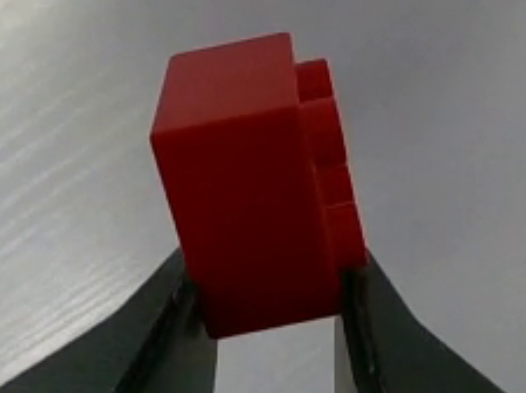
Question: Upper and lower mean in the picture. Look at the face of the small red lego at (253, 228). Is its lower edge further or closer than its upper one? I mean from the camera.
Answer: Further.

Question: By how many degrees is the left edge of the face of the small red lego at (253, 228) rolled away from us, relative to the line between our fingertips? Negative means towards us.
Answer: -2

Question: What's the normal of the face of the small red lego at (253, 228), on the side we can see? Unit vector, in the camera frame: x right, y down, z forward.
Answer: [-0.02, 0.41, -0.91]

